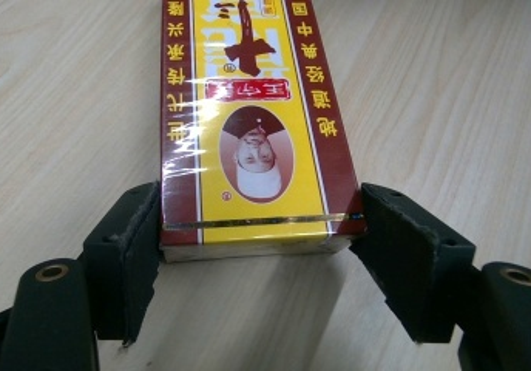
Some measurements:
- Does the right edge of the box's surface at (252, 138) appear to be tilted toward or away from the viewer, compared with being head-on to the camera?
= Away from the viewer
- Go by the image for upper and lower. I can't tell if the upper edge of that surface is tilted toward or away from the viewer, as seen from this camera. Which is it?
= Away from the viewer
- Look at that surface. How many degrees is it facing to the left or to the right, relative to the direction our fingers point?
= To the right by 5 degrees
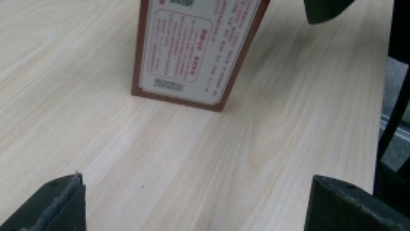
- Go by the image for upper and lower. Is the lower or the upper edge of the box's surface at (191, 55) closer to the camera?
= The upper edge
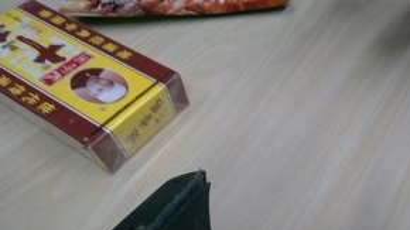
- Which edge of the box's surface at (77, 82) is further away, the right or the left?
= The left edge
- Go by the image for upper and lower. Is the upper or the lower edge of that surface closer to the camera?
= The lower edge
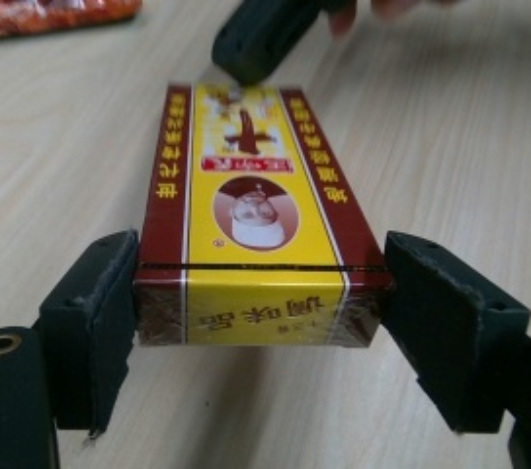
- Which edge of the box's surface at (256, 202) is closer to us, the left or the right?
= The left edge
